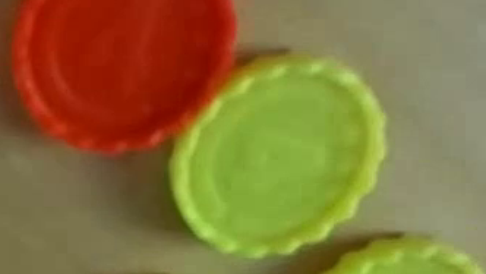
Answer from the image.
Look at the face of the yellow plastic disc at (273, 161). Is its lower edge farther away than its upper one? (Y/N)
Y

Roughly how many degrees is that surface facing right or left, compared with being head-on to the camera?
18 deg right

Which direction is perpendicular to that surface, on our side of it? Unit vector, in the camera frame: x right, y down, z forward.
(0.25, 0.41, -0.88)

